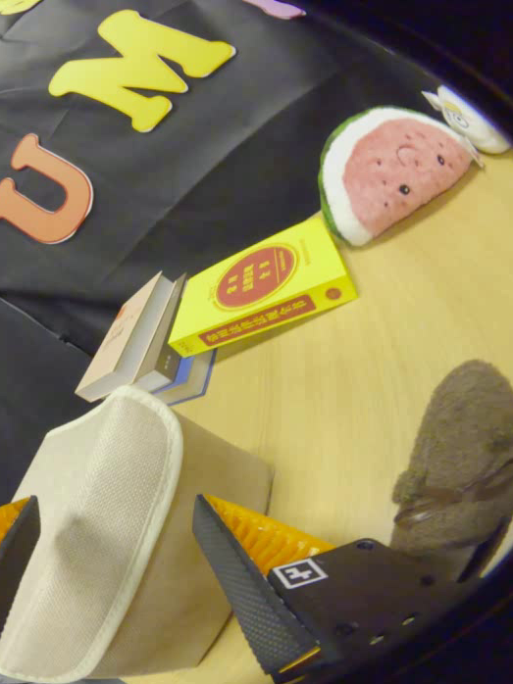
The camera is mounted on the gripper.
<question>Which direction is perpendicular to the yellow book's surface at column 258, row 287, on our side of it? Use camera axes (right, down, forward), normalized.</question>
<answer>(-0.46, -0.60, -0.66)</answer>
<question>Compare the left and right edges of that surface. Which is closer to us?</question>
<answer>right</answer>
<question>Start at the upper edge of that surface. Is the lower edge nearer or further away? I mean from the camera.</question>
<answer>nearer</answer>
